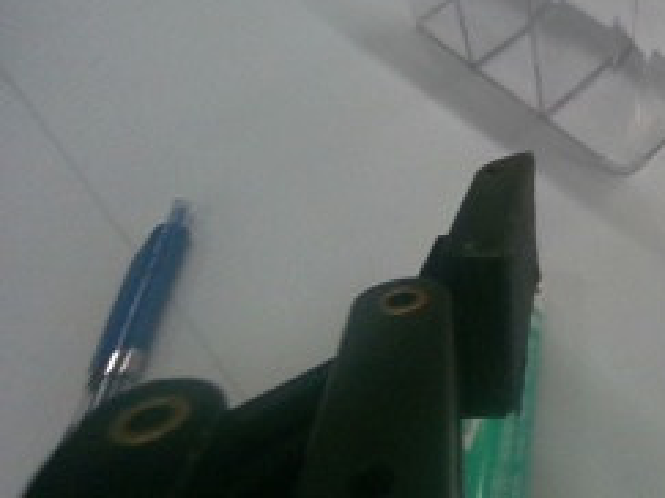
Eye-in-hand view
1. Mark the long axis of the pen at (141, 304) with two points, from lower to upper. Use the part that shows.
(89, 421) and (185, 201)
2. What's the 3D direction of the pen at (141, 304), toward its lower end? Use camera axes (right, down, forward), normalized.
x=-0.20, y=0.90, z=-0.39
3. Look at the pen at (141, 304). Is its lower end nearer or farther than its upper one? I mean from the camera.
nearer
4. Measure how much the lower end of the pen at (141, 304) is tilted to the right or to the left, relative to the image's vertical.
24 degrees left
